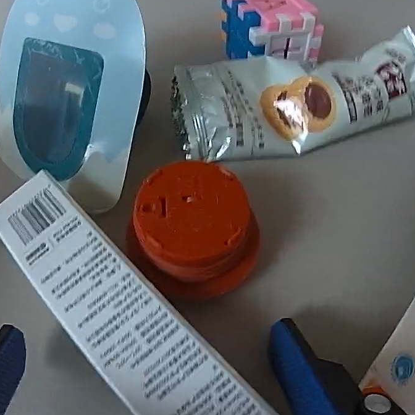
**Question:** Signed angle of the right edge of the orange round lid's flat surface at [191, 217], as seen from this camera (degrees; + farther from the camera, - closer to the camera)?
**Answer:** 0

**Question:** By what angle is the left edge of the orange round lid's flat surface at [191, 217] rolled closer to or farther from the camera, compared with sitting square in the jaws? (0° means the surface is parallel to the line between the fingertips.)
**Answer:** 6° farther

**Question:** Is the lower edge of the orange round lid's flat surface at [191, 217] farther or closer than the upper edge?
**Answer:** closer

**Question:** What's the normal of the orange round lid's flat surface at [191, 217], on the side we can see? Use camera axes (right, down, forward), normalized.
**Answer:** (0.04, -0.50, -0.87)

